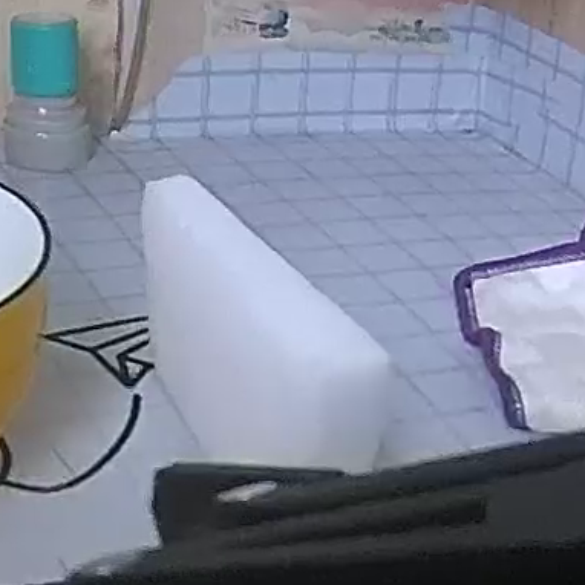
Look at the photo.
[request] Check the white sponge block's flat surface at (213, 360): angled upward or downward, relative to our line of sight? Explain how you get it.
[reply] Normal (right, down, forward): x=-0.87, y=0.11, z=-0.49
Result: Downward
